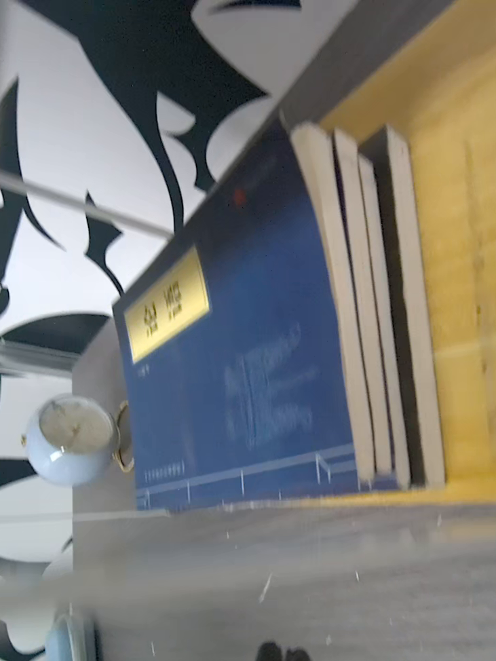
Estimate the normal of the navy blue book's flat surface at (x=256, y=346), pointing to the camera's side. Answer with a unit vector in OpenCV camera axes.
x=-0.79, y=-0.06, z=-0.61
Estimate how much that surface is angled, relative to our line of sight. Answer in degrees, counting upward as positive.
4
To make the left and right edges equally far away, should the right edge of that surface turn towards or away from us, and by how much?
turn it away from us by 51°
